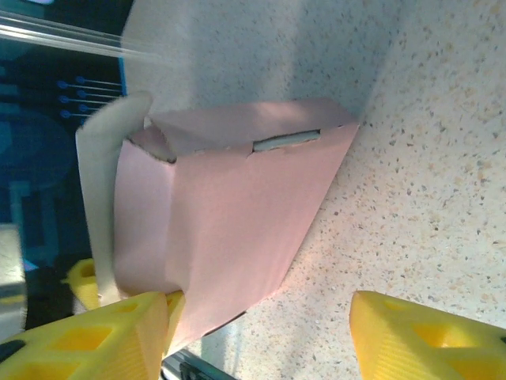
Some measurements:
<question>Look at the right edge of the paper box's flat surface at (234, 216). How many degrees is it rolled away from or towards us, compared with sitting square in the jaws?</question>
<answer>away from us by 39°</answer>
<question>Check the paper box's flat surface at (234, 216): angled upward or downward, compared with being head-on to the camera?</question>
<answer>downward</answer>
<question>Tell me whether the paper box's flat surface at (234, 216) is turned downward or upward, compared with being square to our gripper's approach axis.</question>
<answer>downward</answer>
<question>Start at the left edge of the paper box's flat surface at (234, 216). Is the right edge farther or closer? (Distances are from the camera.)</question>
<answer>farther</answer>
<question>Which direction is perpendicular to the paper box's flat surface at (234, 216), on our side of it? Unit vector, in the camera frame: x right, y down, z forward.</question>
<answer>(0.63, 0.57, -0.53)</answer>
